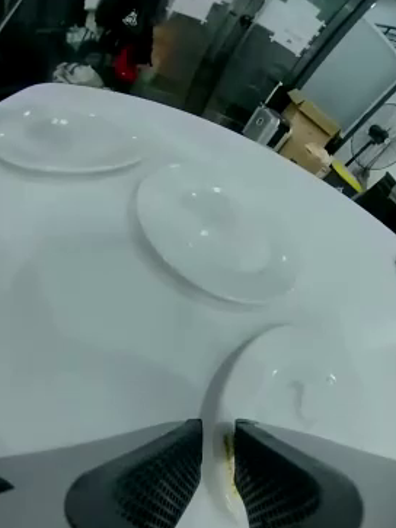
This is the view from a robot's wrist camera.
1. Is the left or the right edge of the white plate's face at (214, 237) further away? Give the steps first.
Normal (right, down, forward): (0.37, -0.56, -0.74)
Result: The right edge
